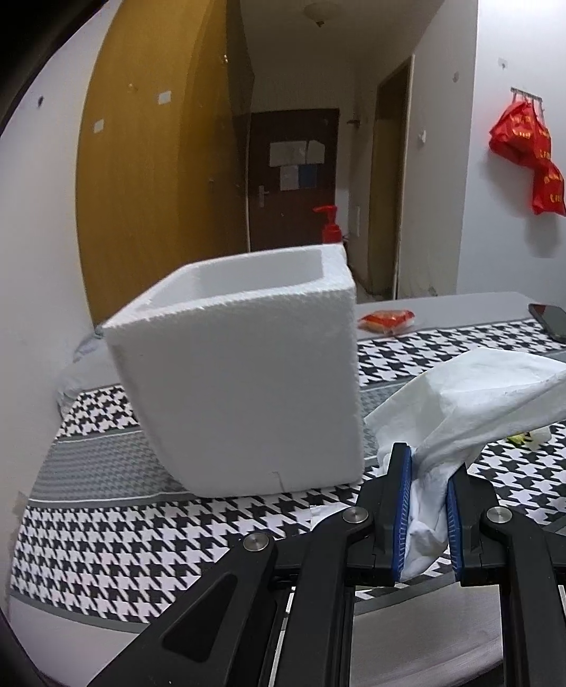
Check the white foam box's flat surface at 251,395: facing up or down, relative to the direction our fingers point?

down

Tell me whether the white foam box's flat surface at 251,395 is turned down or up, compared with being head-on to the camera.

down

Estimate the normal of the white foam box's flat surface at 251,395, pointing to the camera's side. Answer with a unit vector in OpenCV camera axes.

x=-0.06, y=0.43, z=-0.90

